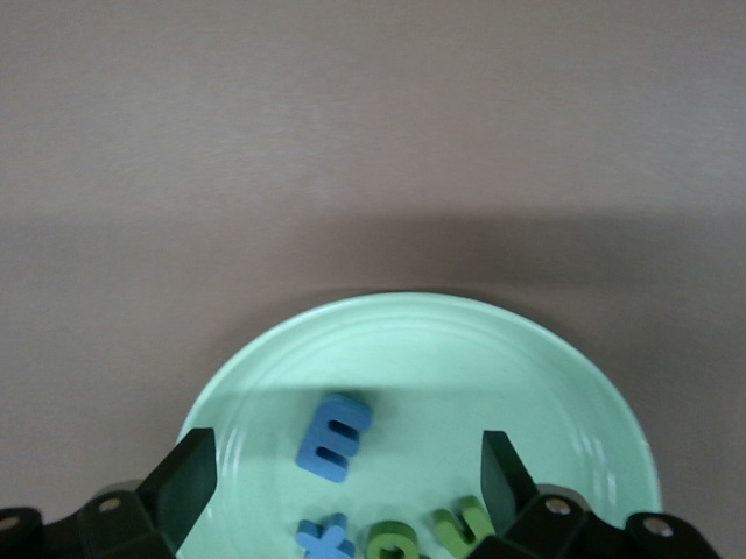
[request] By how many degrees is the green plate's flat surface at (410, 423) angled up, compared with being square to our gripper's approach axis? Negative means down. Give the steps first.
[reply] Normal (right, down, forward): x=-0.06, y=0.20, z=-0.98
Fingers: x=0.01, y=-0.08, z=1.00
Result: -7
